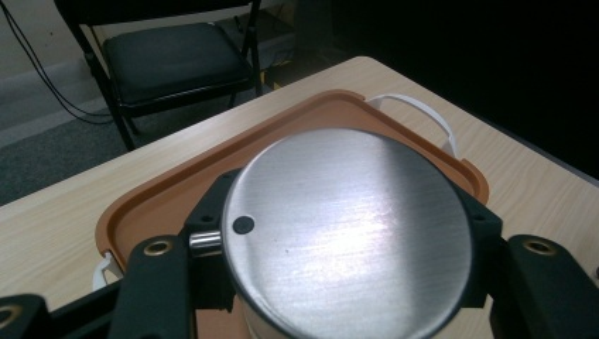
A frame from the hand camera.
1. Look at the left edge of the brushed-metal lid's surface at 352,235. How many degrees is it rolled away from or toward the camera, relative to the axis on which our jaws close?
0 deg.
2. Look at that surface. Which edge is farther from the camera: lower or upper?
Upper.
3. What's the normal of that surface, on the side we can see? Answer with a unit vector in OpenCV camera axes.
[0.00, -0.64, -0.76]
